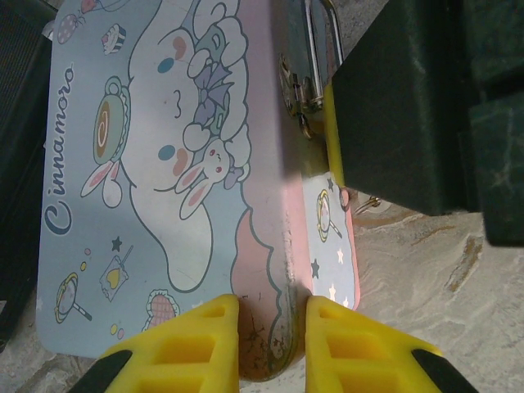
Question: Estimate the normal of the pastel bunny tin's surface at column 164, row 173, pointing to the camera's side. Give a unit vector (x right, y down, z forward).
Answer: x=-0.49, y=-0.11, z=-0.87

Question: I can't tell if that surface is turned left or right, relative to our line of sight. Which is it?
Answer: Left

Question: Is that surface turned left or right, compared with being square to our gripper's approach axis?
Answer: Left

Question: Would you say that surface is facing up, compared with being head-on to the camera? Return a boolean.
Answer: True

